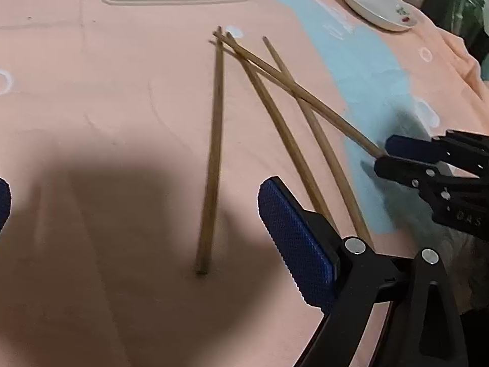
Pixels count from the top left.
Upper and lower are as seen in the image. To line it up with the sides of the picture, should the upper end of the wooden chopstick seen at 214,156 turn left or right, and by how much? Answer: turn it left by 4 degrees
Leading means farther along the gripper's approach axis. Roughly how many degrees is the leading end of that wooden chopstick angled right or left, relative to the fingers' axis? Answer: right by 15 degrees
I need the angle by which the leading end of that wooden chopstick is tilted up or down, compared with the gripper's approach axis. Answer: up by 28 degrees
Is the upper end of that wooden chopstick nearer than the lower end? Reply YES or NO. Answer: NO
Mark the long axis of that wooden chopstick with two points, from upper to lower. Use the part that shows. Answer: 219,36 and 201,275
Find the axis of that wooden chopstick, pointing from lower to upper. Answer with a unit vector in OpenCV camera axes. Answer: x=0.00, y=-0.85, z=0.53
